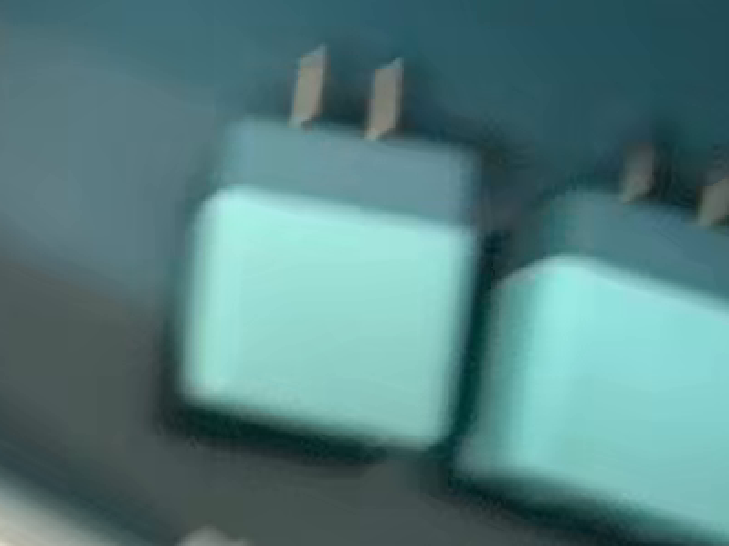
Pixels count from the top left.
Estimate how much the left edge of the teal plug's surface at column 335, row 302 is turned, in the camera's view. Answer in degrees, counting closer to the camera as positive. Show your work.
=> Normal (right, down, forward): [0.33, -0.15, -0.93]
Result: 18
